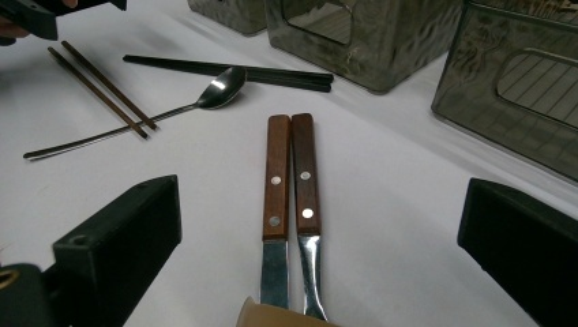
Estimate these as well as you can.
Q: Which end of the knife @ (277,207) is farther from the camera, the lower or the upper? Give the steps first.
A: Ends: lower (274,307); upper (279,115)
Axis, upper to lower (right, down, forward): x=0.00, y=0.79, z=-0.62
Result: upper
